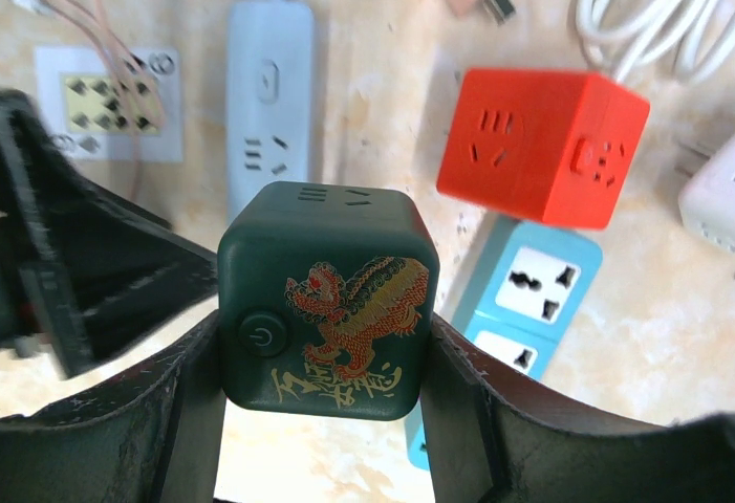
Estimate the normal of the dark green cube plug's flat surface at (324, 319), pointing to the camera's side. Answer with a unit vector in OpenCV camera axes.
x=0.03, y=0.31, z=-0.95
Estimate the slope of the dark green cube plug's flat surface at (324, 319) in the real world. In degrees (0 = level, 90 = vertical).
6°.
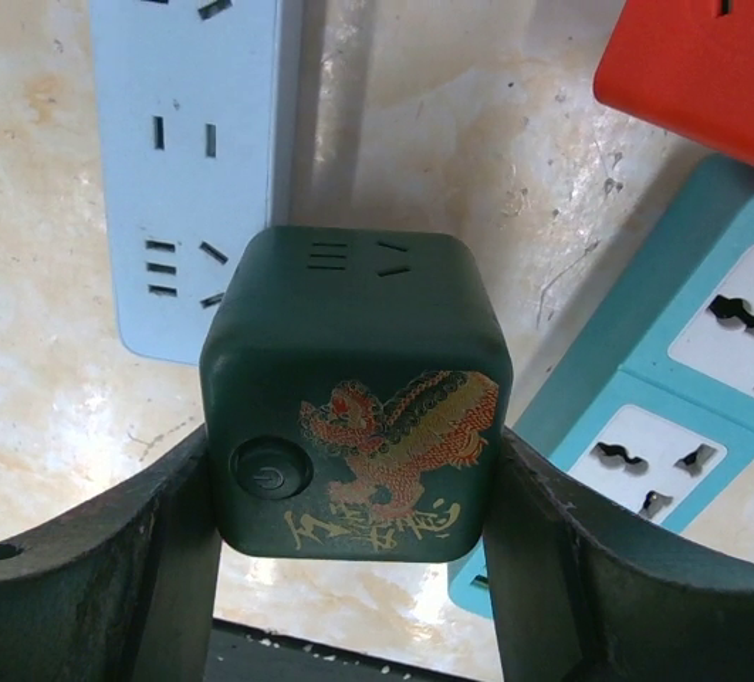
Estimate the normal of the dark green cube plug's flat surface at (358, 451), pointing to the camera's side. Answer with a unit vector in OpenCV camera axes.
x=0.01, y=0.47, z=-0.88
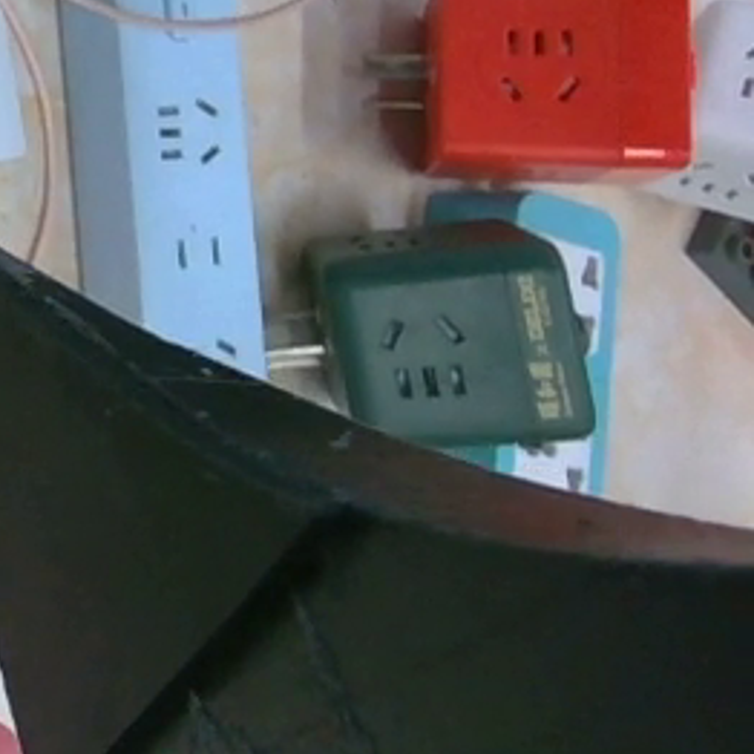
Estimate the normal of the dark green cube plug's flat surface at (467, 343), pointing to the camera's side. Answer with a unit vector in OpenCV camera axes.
x=0.14, y=0.23, z=-0.96
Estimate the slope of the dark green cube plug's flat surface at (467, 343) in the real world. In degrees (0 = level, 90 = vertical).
44°.
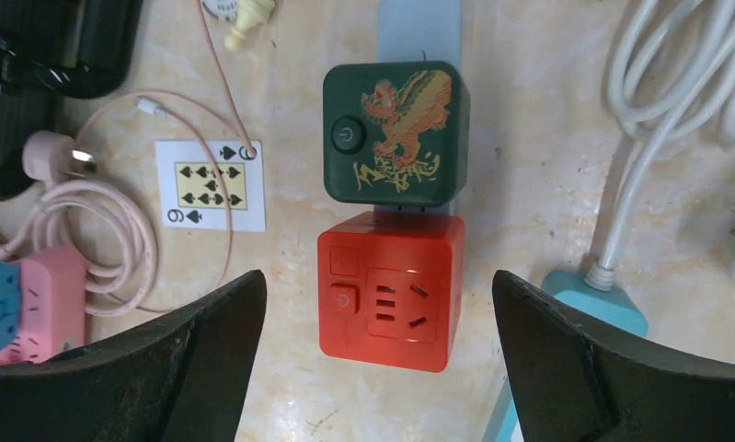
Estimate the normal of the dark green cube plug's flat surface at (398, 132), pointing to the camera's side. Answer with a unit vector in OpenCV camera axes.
x=-0.30, y=0.16, z=-0.94
